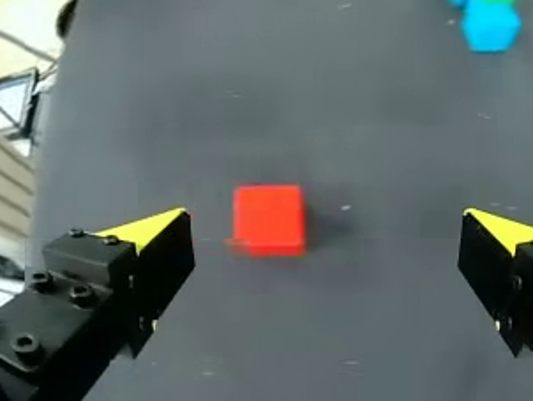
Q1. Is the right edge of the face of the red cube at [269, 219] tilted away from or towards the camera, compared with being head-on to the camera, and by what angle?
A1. 6° towards

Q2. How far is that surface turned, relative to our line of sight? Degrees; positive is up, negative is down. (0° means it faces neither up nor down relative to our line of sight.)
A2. 14

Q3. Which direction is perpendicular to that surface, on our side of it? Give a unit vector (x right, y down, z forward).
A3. [-0.10, -0.30, -0.95]

